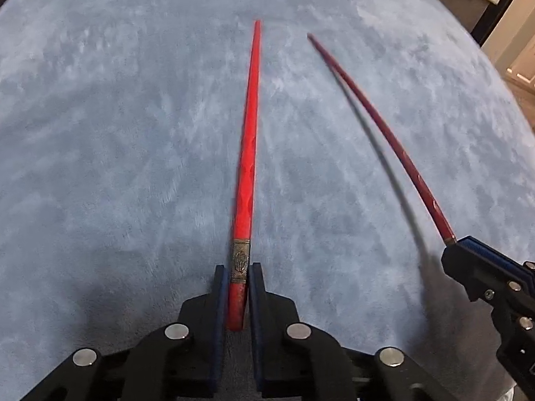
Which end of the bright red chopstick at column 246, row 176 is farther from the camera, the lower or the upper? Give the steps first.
Ends: upper column 257, row 21; lower column 234, row 331
Axis, lower to upper (right, down, forward): x=0.03, y=-0.88, z=0.47
Result: The upper end.
